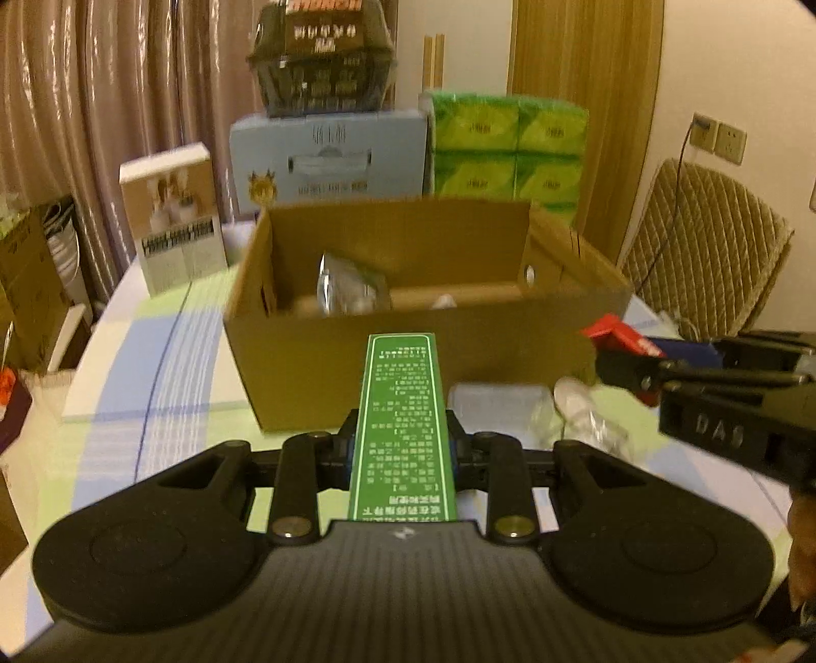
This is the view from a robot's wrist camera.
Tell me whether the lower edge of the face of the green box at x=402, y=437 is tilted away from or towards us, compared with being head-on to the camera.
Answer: towards us
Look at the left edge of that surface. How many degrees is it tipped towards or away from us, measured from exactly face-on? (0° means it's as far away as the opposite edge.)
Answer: away from us by 3 degrees
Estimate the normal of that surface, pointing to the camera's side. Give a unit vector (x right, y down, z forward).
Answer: (-0.04, -0.81, -0.59)
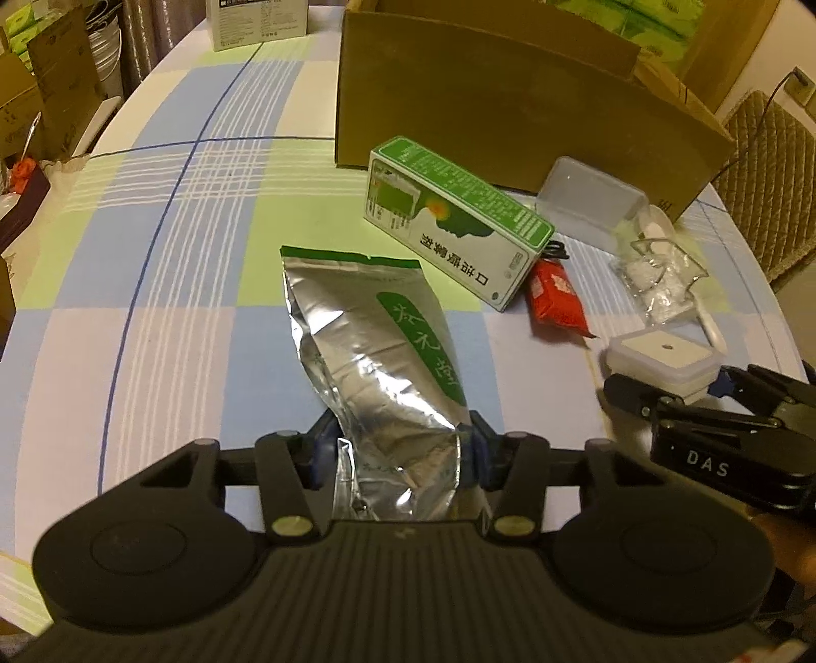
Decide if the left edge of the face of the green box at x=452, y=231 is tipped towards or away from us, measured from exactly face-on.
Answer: away from us
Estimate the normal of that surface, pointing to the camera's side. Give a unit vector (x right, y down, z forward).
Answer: (-0.58, 0.63, -0.52)
